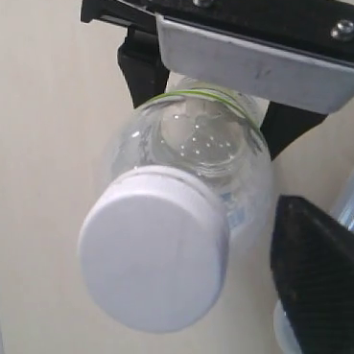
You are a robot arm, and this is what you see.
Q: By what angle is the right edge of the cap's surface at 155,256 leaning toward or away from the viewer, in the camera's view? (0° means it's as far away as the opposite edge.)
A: 13 deg toward
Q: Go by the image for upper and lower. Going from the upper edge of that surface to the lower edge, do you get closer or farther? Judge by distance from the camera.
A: Farther
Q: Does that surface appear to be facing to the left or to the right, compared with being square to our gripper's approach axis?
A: Left
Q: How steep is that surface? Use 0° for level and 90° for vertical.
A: 19 deg
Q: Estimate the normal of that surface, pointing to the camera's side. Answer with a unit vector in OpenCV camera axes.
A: [-0.16, 0.28, -0.95]
